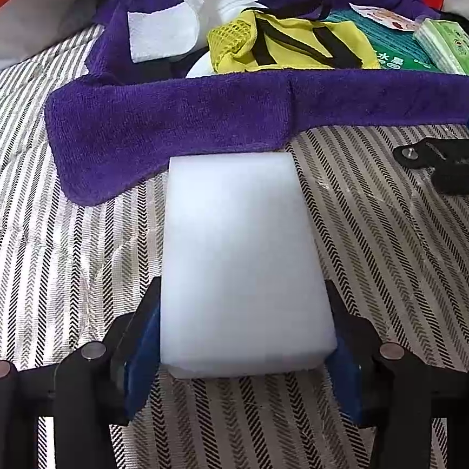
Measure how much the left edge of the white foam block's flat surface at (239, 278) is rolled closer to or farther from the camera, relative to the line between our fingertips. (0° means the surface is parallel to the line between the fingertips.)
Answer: Closer by 2°.
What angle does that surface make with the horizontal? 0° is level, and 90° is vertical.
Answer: 2°.
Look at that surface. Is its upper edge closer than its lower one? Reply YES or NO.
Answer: NO
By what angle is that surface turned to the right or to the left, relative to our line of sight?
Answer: Right by 3°.
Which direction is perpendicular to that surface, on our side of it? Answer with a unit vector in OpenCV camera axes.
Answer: (0.03, -0.54, -0.84)
